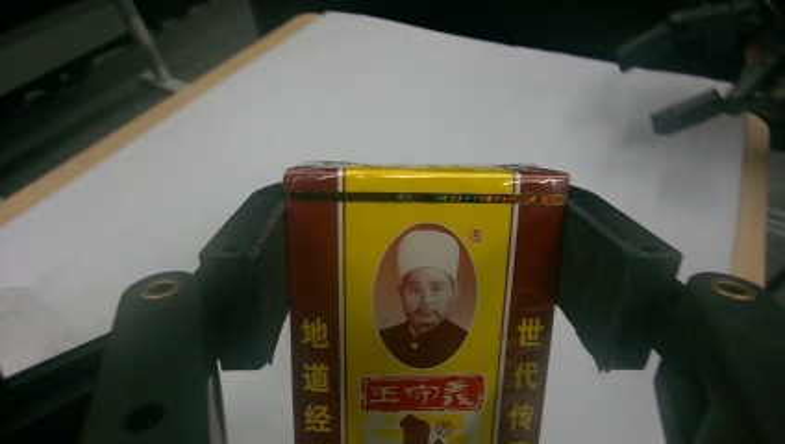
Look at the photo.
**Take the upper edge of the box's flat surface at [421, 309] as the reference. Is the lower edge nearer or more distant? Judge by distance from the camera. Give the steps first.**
Normal (right, down, forward): [0.04, 0.19, -0.98]
Result: more distant

